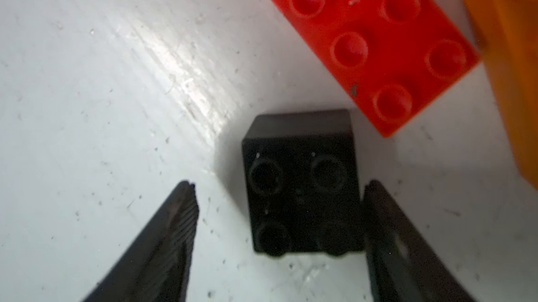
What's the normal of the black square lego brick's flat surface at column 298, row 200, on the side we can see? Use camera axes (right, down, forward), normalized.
x=-0.14, y=0.40, z=-0.90

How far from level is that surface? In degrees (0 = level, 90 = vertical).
1°.

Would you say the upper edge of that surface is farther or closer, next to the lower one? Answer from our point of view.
Closer.

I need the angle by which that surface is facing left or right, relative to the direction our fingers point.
7° left.

